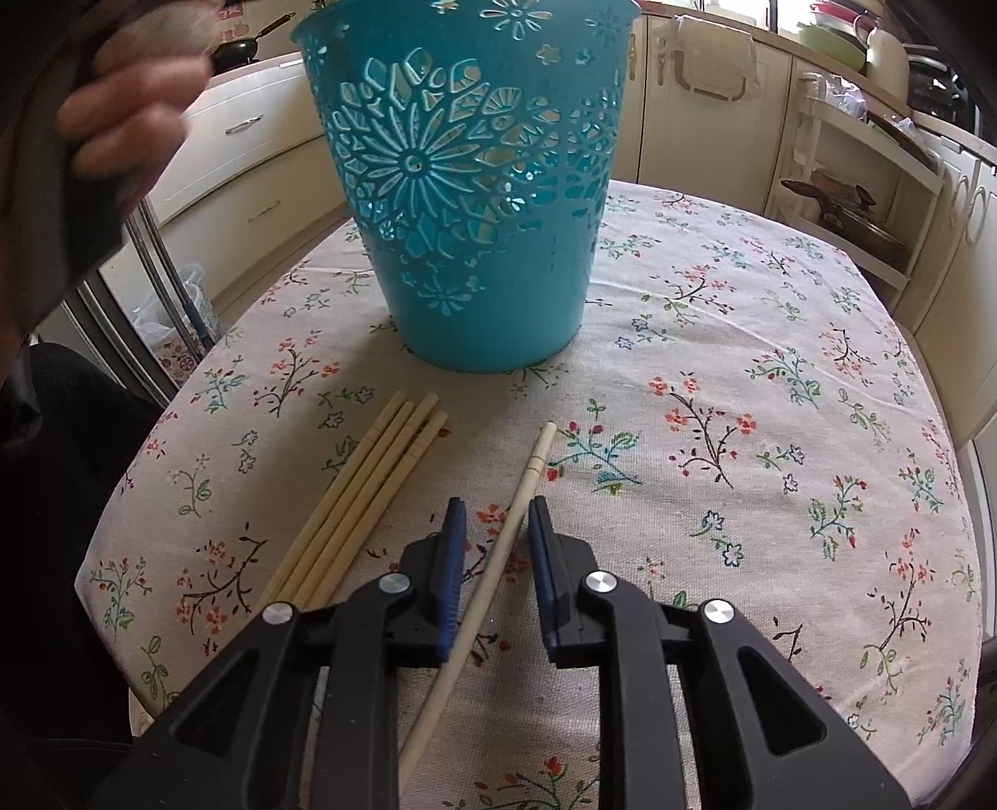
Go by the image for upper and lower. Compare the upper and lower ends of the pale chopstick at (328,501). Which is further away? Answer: upper
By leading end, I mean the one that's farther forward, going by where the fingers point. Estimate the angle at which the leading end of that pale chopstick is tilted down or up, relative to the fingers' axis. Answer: up by 39 degrees
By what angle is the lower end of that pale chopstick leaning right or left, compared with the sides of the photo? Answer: left by 33 degrees
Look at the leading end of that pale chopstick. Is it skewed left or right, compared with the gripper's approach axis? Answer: right
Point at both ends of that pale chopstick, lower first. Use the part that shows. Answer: (259,613) and (404,392)
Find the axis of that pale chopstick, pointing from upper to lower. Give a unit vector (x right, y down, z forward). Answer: (-0.41, 0.72, -0.56)
